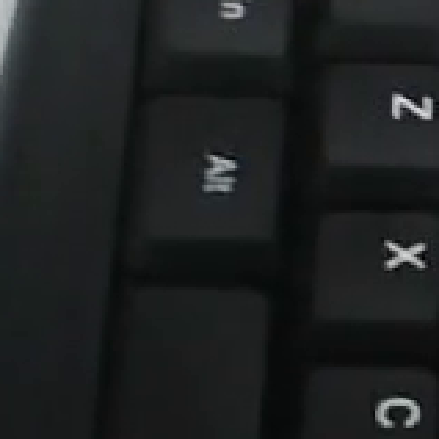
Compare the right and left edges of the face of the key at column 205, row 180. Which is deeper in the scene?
The left edge
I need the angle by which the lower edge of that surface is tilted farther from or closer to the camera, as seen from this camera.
30° closer to the camera
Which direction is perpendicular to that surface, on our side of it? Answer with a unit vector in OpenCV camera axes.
[-0.25, -0.46, -0.85]
